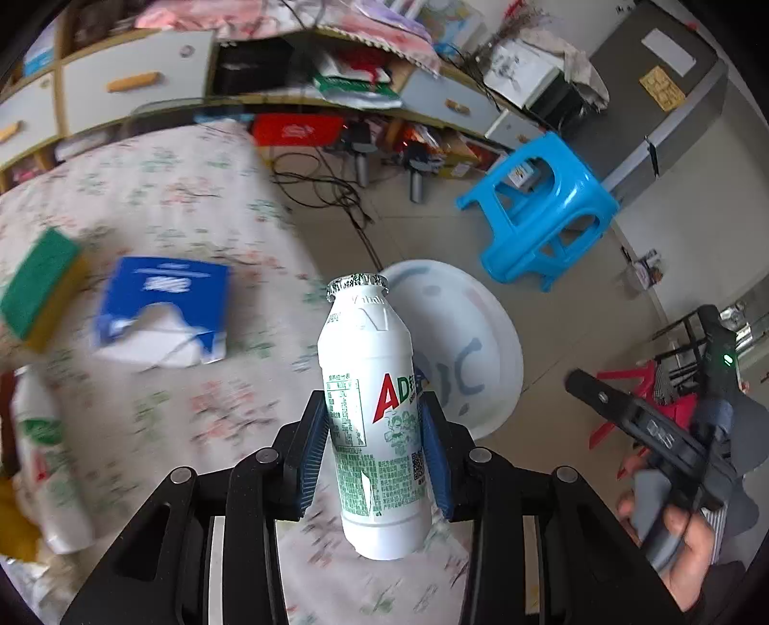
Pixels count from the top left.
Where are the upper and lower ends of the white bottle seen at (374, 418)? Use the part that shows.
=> (358, 274) and (391, 560)
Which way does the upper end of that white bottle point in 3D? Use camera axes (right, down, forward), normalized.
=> (-0.12, -0.97, 0.21)
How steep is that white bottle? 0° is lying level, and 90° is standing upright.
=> 13 degrees
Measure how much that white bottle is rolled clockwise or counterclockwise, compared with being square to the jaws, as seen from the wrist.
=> 7 degrees counterclockwise
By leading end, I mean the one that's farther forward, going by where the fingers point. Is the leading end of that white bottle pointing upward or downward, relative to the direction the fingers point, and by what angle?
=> 65 degrees upward
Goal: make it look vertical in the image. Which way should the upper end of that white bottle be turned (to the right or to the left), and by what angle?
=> turn it 7 degrees to the right
